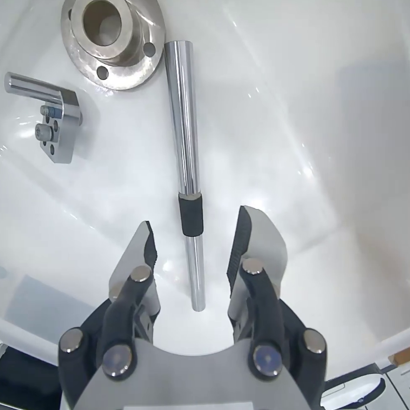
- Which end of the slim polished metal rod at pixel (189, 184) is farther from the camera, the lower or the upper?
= lower
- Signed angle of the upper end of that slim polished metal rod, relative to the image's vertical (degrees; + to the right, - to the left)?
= -4
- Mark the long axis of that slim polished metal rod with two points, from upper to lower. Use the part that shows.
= (178, 40) and (198, 311)
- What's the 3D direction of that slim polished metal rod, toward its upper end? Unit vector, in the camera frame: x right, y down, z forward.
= (-0.03, -0.88, -0.48)
